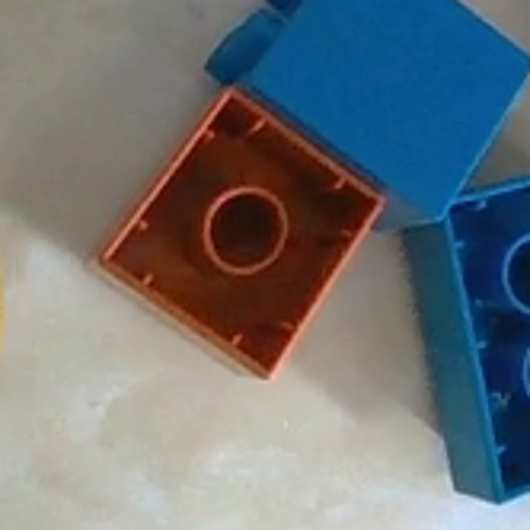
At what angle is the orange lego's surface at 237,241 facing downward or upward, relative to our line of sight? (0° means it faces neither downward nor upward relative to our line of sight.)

8° upward.

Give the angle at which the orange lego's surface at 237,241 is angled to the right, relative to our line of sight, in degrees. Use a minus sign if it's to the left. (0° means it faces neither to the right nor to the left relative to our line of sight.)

7

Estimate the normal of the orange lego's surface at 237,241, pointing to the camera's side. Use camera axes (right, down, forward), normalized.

[0.15, -0.12, -0.98]

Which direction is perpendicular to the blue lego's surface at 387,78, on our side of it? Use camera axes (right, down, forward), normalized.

[0.20, -0.01, -0.98]

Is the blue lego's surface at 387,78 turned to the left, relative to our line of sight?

No.

